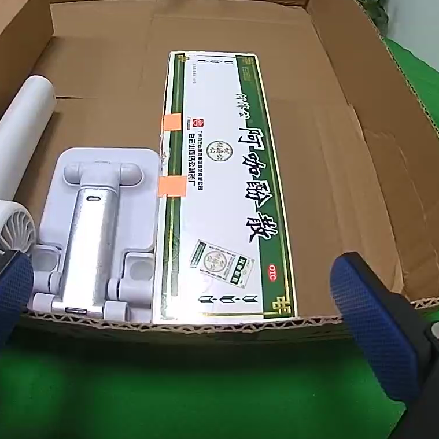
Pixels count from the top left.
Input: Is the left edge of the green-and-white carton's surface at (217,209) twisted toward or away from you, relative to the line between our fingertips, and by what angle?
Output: 1° away.
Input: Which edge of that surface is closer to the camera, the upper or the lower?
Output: Lower.
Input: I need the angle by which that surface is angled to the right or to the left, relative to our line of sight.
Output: 5° right.
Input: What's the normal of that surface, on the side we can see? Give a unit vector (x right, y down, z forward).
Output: x=0.08, y=-0.46, z=-0.88
